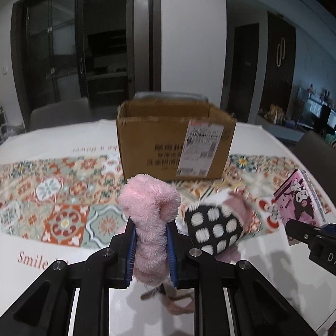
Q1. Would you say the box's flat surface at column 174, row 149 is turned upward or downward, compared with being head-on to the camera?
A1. downward

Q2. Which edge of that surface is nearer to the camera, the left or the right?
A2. the left edge

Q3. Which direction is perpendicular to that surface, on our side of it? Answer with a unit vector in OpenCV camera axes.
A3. (0.12, 0.60, -0.79)

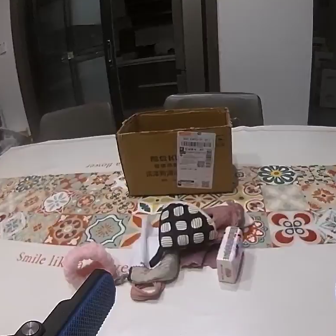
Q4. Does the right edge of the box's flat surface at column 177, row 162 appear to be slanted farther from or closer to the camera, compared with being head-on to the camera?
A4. closer to the camera

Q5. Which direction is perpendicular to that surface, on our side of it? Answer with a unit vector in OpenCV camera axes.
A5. (-0.16, 0.48, -0.86)

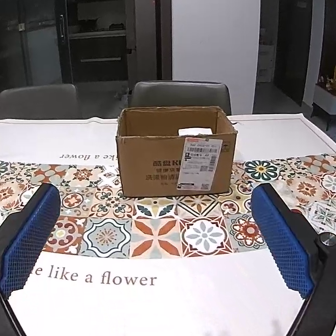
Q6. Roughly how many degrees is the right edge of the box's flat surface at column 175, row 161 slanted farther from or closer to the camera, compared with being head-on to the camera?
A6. 6 degrees farther from the camera

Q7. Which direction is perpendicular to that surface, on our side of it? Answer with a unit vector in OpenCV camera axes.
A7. (0.06, 0.58, -0.81)

